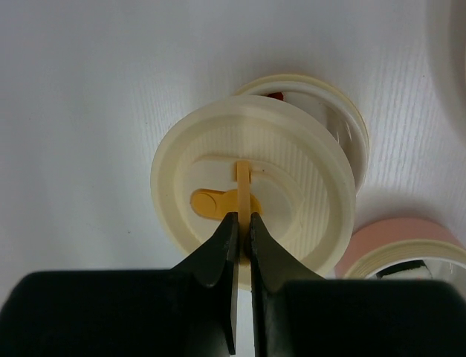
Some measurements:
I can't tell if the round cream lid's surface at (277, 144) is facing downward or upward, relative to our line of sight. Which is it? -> Downward.
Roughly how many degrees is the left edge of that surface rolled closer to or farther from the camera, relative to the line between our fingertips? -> 12° farther from the camera.
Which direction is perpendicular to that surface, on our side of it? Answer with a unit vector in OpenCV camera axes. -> (-0.25, 0.44, -0.86)
